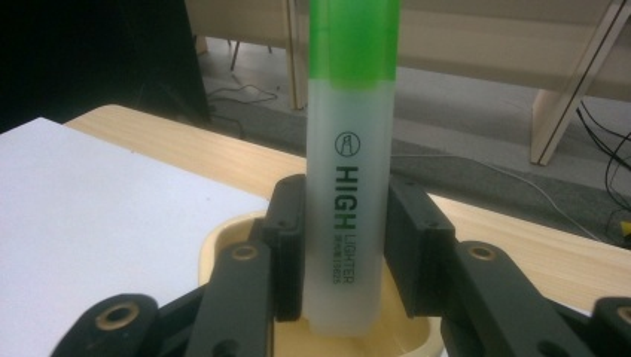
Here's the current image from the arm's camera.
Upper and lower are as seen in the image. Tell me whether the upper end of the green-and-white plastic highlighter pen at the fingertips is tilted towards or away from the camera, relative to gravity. Away from the camera
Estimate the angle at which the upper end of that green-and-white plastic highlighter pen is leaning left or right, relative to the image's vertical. 4° right
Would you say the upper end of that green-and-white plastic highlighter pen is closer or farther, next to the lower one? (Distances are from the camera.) Closer
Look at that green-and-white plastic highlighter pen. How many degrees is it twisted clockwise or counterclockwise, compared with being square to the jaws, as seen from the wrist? 2° clockwise
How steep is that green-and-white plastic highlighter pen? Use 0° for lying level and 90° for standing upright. 62°
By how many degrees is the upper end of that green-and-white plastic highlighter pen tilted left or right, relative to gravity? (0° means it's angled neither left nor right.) 3° left
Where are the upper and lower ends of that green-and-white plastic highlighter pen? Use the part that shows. [359, 0] and [337, 334]
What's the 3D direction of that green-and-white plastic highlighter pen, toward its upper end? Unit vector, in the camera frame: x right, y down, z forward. [0.04, -0.98, -0.22]
